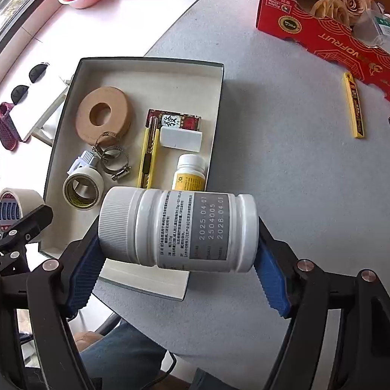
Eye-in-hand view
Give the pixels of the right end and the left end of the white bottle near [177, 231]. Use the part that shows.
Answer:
[259, 234] and [96, 223]
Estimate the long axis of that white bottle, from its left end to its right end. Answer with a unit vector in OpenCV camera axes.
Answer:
[1.00, 0.05, 0.00]
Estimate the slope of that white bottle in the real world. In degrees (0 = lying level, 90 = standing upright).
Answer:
4°.
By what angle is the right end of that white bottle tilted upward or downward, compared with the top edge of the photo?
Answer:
4° down.
